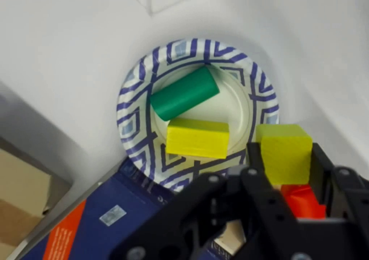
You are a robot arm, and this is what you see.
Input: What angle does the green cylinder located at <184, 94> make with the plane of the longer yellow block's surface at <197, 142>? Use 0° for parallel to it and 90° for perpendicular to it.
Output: 3°.
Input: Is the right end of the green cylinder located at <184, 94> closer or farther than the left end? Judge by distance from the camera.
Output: Closer.
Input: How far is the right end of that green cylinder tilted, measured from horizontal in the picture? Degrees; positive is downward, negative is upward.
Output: -30
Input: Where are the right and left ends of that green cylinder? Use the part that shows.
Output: <213, 77> and <155, 112>
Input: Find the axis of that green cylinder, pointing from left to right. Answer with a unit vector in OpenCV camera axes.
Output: (0.82, -0.46, -0.34)
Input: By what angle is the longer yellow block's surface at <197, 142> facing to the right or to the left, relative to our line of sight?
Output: 5° left.
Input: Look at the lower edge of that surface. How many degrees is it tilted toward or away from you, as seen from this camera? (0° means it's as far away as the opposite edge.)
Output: 24° away.
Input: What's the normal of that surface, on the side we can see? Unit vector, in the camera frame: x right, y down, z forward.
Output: (-0.13, 0.36, -0.93)
